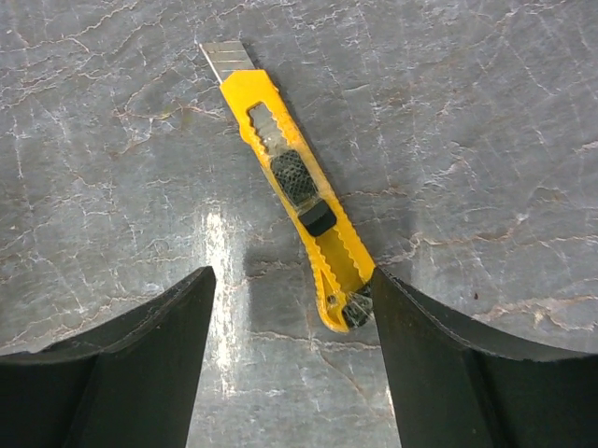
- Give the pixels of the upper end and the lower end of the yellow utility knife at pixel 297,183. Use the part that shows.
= 218,34 and 370,320
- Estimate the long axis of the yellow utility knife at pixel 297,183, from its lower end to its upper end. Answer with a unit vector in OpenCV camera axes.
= [-0.47, -0.88, 0.03]
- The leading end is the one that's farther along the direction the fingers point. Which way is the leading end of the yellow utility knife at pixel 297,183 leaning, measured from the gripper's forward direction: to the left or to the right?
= left
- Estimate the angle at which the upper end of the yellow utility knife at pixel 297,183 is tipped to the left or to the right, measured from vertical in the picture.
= left by 28°
